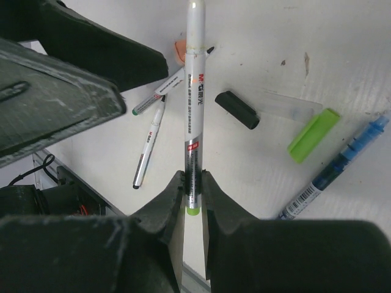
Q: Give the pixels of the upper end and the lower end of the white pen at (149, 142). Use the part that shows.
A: (164, 95) and (135, 188)
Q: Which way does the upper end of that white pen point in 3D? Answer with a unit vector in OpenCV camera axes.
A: [0.35, -0.82, -0.46]
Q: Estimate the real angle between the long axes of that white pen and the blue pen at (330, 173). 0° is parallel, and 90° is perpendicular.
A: 6°
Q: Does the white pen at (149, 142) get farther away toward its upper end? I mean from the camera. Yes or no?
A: no
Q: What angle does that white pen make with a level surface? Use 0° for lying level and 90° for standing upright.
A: 1°
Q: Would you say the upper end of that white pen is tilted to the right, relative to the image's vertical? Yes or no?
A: yes
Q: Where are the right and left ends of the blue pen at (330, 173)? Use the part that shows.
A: (388, 116) and (280, 221)
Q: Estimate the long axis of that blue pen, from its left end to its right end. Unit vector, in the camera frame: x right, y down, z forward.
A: [0.42, -0.75, -0.51]
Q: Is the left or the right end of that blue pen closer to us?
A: right
